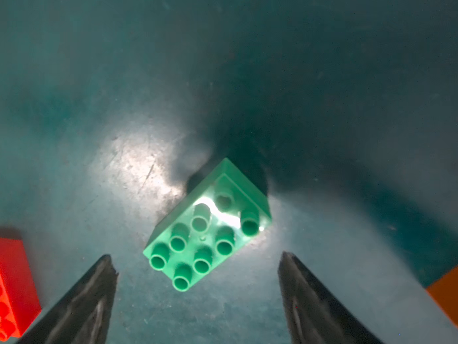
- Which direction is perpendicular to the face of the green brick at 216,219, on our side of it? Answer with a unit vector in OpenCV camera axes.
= (-0.04, 0.36, -0.93)
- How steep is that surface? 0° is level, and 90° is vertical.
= 2 degrees.
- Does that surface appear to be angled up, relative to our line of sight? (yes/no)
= No.
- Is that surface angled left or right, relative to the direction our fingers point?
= Left.
